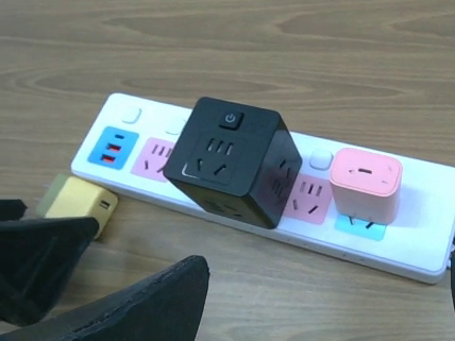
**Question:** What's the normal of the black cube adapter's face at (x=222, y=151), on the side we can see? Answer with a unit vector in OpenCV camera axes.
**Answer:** x=-0.37, y=-0.41, z=-0.83

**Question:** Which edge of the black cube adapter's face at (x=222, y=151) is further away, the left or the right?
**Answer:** The left edge

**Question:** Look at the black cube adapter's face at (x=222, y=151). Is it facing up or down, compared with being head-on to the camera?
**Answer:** Up

